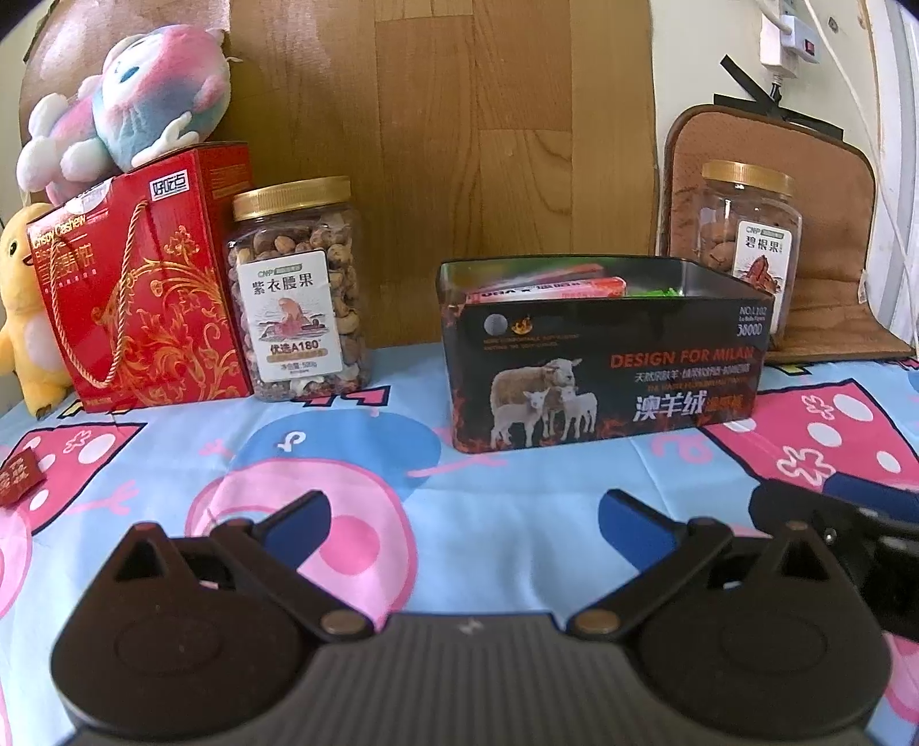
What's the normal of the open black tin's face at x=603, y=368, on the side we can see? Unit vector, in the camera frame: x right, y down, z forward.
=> x=0.06, y=0.41, z=-0.91
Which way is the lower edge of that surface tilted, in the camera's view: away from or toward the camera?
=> away
